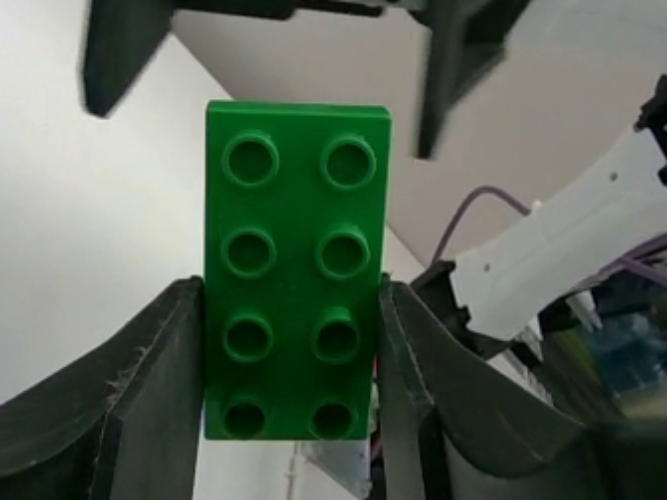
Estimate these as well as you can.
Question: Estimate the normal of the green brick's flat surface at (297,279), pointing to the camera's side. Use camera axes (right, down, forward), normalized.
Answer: [0.08, 0.24, -0.97]

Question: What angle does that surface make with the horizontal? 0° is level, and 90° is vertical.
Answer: 69 degrees.

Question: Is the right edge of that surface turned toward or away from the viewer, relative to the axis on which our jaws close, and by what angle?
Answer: Away by 4 degrees.

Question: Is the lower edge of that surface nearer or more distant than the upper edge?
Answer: More distant.

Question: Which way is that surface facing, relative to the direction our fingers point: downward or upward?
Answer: Up.

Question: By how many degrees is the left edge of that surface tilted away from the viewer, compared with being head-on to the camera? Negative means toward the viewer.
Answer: -2

